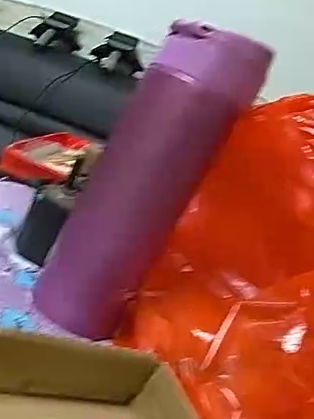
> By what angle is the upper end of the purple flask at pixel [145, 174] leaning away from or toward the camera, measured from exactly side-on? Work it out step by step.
Ends: upper [228, 25]; lower [64, 328]
Axis, lower to upper (right, down, forward): (0.48, -0.87, -0.12)
Result: toward the camera by 4°
